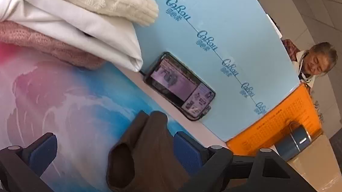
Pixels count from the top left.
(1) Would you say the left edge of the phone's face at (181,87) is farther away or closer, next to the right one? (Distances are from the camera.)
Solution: closer
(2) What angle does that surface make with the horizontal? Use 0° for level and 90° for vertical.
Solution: 75 deg
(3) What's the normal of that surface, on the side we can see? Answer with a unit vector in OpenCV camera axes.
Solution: [0.33, 0.41, -0.85]
